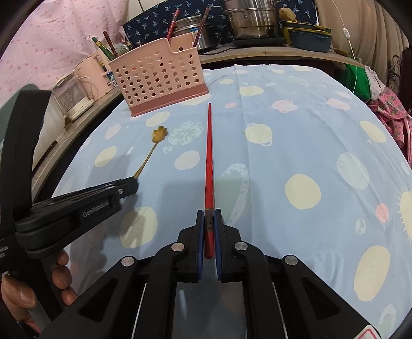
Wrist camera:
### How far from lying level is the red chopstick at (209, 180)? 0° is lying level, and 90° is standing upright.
2°

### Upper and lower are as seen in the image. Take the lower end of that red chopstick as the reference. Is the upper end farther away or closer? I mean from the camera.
farther away

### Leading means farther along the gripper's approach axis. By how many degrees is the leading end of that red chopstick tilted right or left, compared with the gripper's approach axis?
0°

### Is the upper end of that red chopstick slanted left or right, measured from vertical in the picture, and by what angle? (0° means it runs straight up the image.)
0°

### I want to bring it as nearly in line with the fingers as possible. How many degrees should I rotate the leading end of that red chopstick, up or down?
turn it 34° down

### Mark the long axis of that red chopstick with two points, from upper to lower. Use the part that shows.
(209, 103) and (209, 258)

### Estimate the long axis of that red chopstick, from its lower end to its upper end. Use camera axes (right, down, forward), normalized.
(0.02, -0.73, 0.69)

